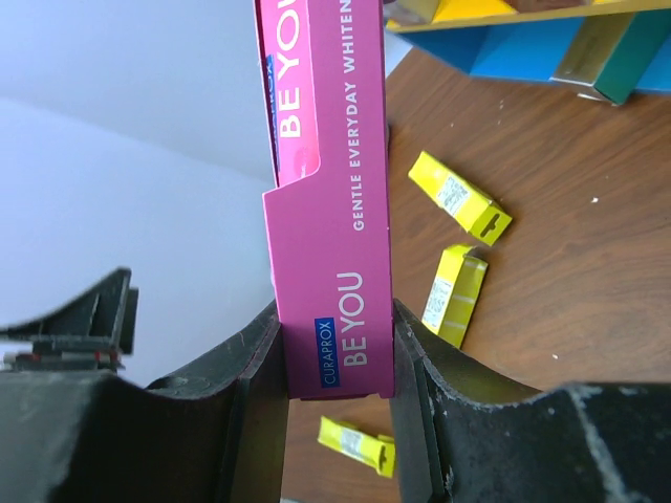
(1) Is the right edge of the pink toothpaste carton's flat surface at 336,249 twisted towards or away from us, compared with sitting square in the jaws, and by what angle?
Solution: away by 2°
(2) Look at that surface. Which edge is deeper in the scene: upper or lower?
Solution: lower
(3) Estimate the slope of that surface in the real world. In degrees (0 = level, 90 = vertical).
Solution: 69°
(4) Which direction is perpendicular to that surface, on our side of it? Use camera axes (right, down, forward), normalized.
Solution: (0.01, 0.24, -0.97)
